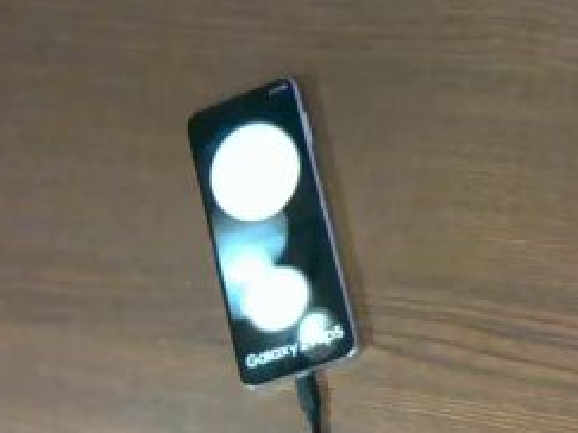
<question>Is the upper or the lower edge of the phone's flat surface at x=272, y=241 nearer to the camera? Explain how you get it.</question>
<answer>Normal (right, down, forward): [-0.54, -0.23, -0.81]
Result: Lower.</answer>
